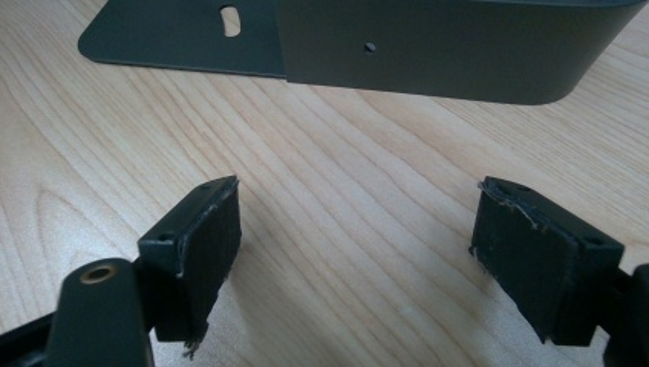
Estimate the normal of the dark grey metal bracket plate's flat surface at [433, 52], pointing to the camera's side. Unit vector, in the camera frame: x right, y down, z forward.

[-0.14, 0.86, -0.50]

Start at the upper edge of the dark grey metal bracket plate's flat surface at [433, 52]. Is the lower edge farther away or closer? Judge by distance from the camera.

Farther away.

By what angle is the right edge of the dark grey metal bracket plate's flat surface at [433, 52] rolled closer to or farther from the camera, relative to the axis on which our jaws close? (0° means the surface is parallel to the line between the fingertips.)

8° closer to the camera.

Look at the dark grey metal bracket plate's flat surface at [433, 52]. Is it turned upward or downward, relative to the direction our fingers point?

Downward.

